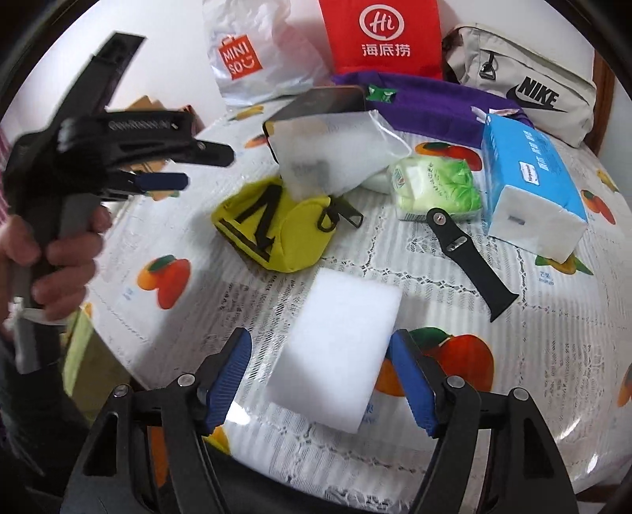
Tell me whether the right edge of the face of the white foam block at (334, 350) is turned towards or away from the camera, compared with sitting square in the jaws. towards
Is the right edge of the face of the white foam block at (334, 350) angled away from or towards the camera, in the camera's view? towards
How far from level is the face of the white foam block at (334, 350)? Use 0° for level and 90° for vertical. 1°
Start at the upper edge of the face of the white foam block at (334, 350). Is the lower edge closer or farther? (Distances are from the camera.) closer
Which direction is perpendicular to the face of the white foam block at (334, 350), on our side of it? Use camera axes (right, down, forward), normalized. x=-0.21, y=-0.56, z=-0.80
